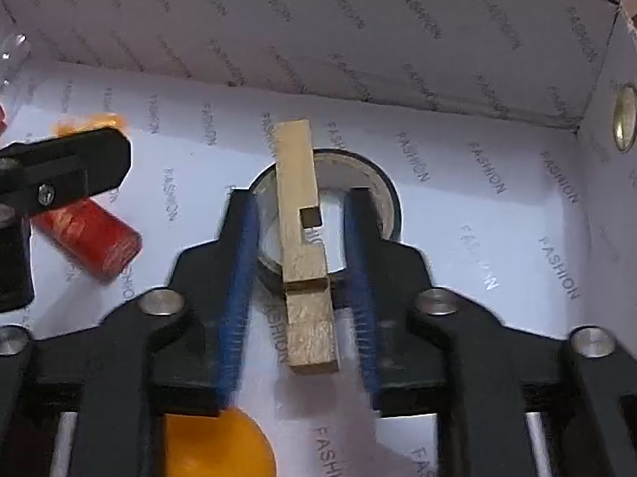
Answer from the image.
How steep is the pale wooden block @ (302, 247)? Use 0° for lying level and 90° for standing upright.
3°

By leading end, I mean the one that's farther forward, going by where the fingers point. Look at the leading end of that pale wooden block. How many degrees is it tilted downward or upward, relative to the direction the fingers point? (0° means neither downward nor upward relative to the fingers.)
30° up

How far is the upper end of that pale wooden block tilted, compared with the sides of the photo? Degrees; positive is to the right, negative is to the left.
-5

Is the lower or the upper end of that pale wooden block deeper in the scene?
Upper

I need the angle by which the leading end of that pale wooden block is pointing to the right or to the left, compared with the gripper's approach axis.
5° left

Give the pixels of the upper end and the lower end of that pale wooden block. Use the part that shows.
(291, 120) and (313, 372)

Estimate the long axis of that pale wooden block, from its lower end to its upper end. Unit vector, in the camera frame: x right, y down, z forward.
(-0.09, -0.89, 0.44)

